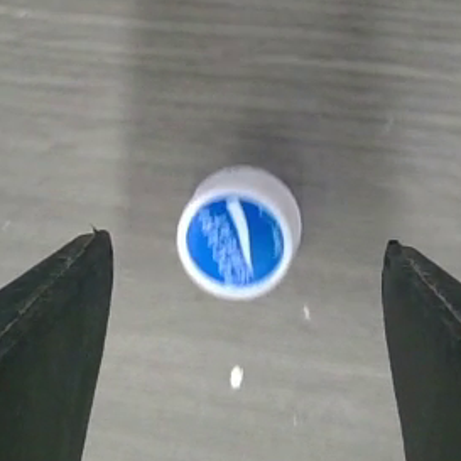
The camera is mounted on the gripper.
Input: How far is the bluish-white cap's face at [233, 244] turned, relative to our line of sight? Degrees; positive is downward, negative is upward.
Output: 20
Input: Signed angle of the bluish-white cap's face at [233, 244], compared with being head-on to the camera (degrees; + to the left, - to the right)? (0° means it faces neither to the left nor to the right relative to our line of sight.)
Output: 11
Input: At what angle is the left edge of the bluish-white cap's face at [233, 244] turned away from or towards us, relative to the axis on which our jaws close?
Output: 9° away from us.
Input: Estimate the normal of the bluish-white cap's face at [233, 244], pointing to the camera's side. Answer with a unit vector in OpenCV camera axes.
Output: [-0.18, 0.32, -0.93]
